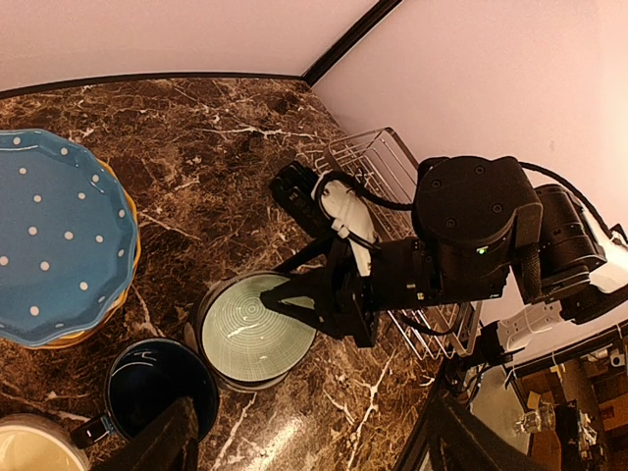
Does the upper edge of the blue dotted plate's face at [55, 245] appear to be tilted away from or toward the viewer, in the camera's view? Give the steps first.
Normal (right, down, forward): x=0.71, y=-0.48, z=-0.51
Result: away from the viewer

